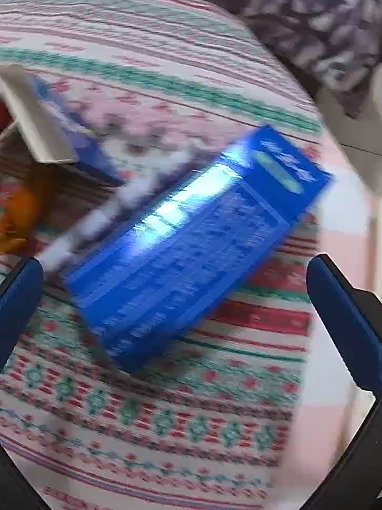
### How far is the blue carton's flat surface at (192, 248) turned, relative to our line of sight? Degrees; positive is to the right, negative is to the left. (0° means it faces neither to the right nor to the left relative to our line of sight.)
6

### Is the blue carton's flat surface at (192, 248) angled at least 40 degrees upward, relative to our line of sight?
nope

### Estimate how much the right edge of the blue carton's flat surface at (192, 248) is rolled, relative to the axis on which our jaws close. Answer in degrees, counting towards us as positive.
-3

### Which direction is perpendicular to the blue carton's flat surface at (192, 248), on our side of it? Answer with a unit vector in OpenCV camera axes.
(0.10, -0.30, -0.95)

